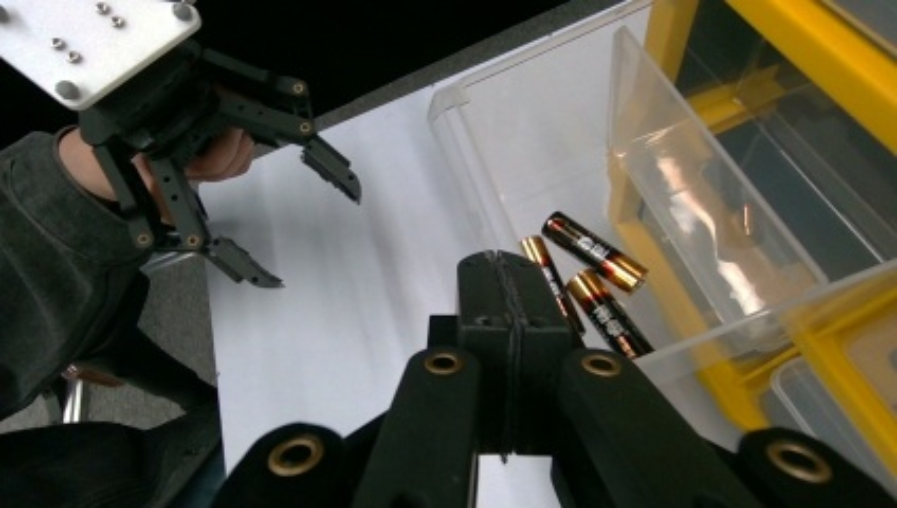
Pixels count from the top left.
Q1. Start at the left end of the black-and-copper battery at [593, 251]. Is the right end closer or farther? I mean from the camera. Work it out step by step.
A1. Ends: right [642, 284]; left [547, 220]
Axis, left to right (right, down, forward): [0.68, 0.57, -0.46]
Result: closer

